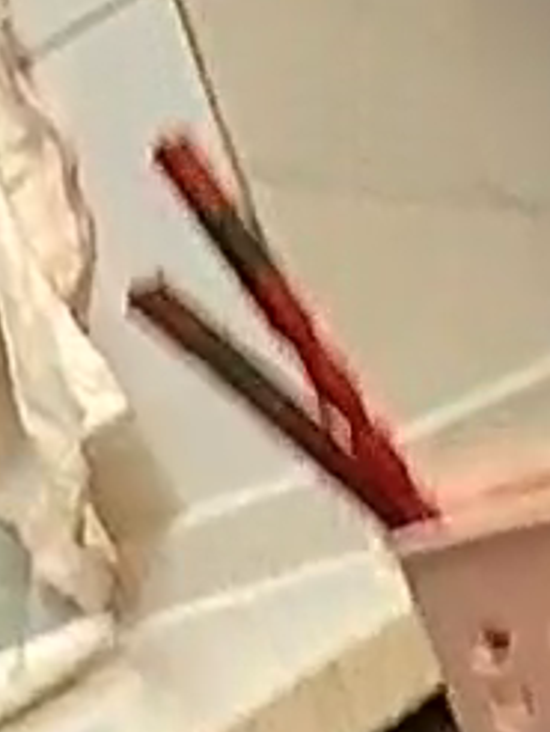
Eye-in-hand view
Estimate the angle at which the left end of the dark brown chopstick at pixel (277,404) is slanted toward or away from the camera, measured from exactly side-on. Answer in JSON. {"direction": "toward", "degrees": 1}
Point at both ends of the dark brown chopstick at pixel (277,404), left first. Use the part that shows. (133,282) and (419,529)
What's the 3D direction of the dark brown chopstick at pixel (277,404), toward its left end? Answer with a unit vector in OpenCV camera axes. [-0.73, -0.68, 0.00]
